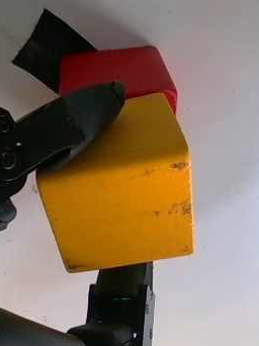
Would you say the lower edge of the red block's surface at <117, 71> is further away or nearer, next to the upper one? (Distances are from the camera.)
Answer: nearer
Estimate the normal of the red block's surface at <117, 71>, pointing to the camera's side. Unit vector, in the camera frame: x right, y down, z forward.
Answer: (-0.04, -0.82, -0.57)
